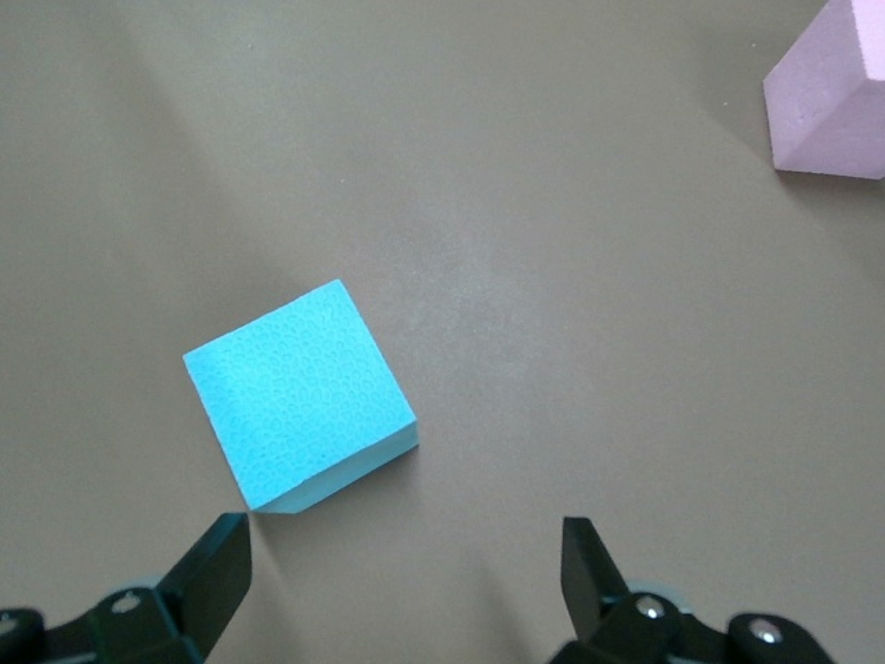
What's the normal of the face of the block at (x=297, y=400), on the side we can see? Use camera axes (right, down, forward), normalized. x=0.04, y=-0.31, z=-0.95
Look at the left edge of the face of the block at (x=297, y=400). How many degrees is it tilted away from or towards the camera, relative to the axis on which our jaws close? 3° towards
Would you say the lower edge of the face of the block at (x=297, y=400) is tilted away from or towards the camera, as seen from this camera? towards
